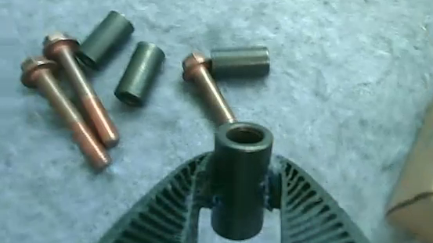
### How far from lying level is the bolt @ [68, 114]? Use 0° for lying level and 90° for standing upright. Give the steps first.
Ends: upper [28, 58]; lower [106, 166]
Axis, lower to upper (right, down, forward): [-0.62, -0.74, 0.24]
Up: [-0.03, -0.40, -0.91]
Result: 6°.

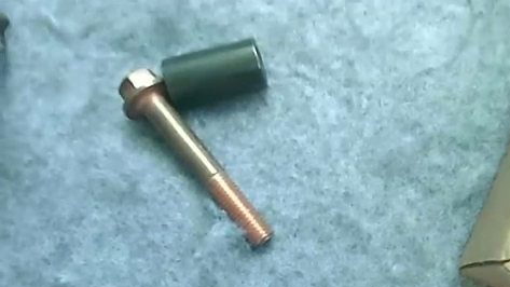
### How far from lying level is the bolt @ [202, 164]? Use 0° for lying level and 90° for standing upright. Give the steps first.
Ends: upper [127, 75]; lower [267, 241]
Axis, lower to upper (right, down, forward): [-0.62, -0.74, 0.25]
Up: [-0.17, -0.30, -0.94]
Result: 5°.

